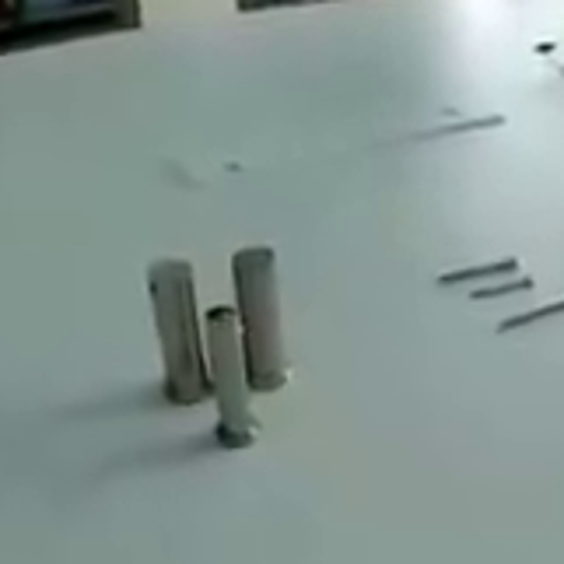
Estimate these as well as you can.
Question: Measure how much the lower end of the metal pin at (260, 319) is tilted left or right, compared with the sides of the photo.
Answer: 7° right.

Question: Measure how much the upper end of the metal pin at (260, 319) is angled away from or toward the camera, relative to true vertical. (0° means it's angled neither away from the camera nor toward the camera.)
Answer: 2° away from the camera.

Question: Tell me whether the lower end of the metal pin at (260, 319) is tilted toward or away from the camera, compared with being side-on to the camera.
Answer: Away from the camera.

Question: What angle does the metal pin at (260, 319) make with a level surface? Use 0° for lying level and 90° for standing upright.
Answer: 88°.

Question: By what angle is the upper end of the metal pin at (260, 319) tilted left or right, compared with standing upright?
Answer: 1° left.

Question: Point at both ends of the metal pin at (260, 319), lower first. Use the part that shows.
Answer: (268, 390) and (252, 248)

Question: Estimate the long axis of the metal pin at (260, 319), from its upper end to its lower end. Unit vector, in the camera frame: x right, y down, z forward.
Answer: (0.08, 0.87, 0.49)

